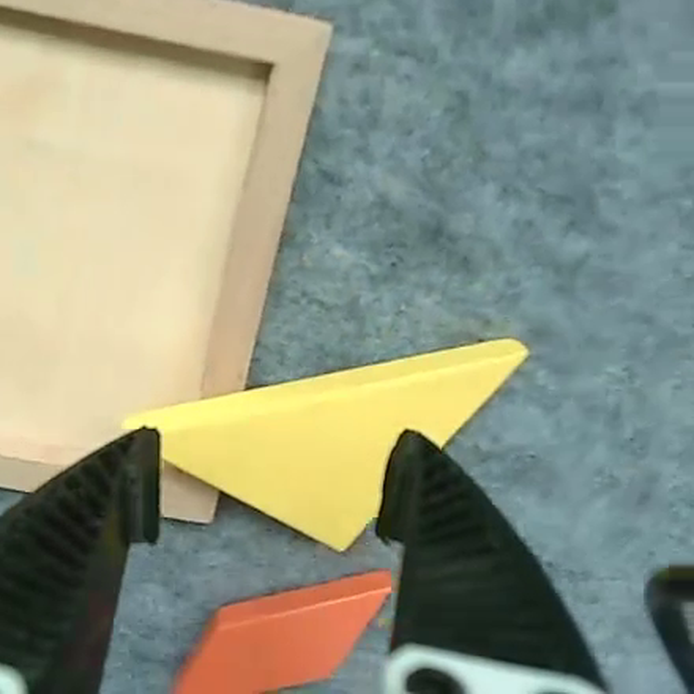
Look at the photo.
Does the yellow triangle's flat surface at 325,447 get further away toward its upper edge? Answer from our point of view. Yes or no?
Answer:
no
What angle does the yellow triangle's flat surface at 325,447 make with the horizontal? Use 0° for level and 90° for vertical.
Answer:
10 deg
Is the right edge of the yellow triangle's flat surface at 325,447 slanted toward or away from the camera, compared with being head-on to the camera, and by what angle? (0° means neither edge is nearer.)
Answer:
16 deg away
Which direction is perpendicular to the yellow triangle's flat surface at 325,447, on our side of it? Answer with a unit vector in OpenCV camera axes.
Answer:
(0.25, 0.49, -0.84)
